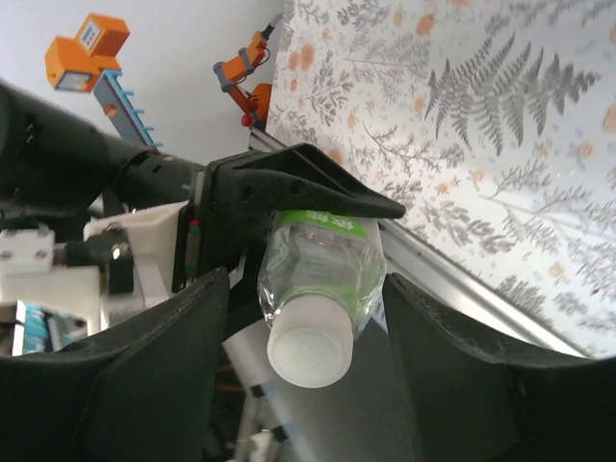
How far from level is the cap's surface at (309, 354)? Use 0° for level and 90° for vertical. 51 degrees
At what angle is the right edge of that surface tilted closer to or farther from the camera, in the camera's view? closer by 9 degrees
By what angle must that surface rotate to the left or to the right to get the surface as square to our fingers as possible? turn it right by 8 degrees
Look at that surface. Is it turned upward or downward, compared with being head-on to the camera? down
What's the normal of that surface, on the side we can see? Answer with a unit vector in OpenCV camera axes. (-0.13, 0.33, -0.94)
